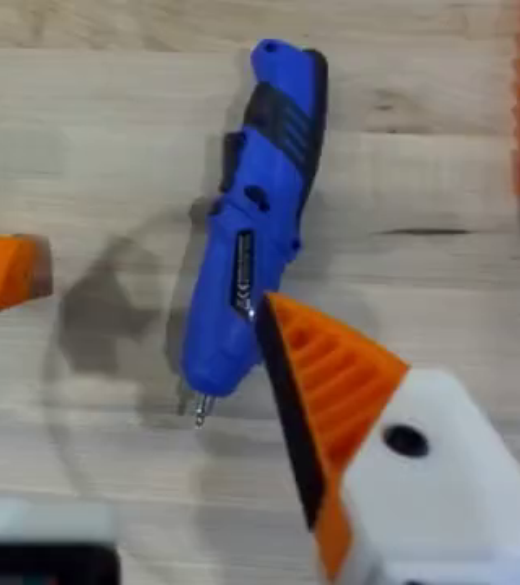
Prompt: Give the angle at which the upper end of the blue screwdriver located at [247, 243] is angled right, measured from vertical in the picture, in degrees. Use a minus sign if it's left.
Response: 16

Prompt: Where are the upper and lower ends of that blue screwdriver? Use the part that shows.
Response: [305, 45] and [193, 425]

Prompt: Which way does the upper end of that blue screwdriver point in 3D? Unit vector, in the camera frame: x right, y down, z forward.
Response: [0.27, -0.96, 0.04]

